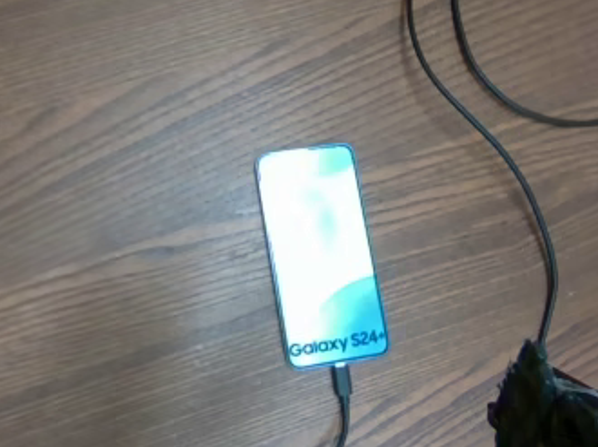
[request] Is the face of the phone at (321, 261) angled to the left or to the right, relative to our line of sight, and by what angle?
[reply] 12 deg right.
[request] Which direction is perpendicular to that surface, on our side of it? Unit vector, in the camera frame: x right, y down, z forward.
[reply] [0.17, -0.12, -0.98]
